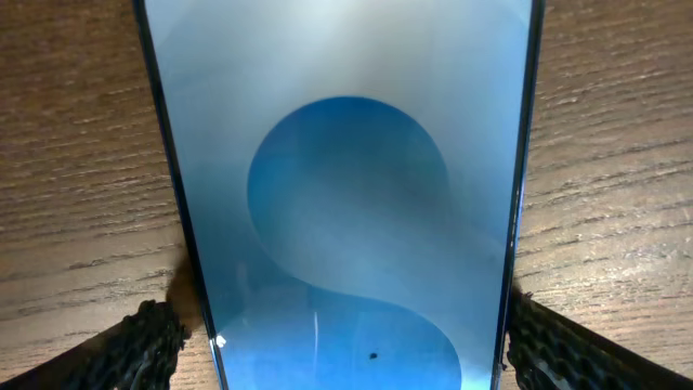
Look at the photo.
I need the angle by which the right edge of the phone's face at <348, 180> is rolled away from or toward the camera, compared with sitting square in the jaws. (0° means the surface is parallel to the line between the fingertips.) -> away by 1°
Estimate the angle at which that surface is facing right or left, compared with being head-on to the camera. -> right by 1°
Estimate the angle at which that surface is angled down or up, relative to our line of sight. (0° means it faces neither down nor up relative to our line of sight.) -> down by 14°
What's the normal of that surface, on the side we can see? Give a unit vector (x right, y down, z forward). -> [0.01, 0.28, -0.96]
